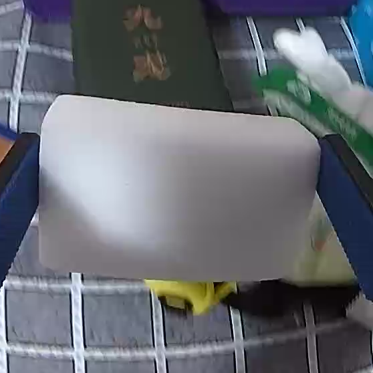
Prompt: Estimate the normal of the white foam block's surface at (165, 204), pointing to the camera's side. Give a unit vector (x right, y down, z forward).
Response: x=0.10, y=0.47, z=-0.88

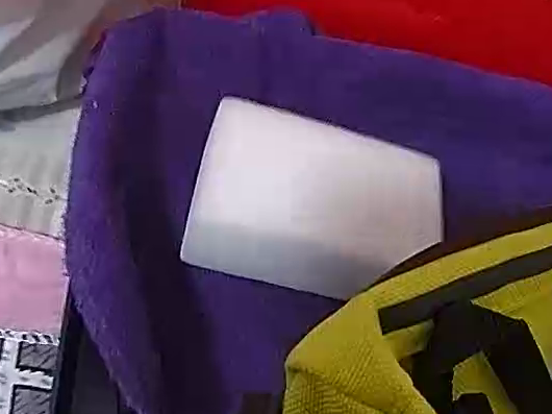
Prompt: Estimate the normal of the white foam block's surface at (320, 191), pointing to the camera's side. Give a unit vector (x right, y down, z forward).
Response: x=0.26, y=-0.49, z=-0.83

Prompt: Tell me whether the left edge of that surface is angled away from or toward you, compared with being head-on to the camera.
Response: Toward me.

